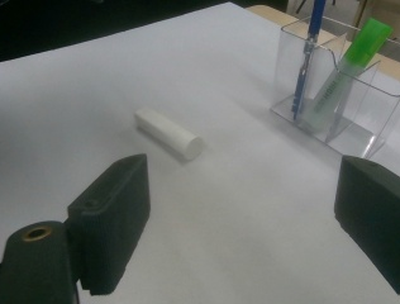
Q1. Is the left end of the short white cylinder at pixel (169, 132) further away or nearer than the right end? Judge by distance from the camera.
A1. Further away

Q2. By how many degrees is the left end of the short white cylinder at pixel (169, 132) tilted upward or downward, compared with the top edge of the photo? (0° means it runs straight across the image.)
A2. 33° up

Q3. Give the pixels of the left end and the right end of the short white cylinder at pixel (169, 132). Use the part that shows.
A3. (136, 112) and (200, 152)

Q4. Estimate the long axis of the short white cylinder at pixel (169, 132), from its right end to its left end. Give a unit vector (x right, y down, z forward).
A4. [-0.71, -0.45, 0.55]

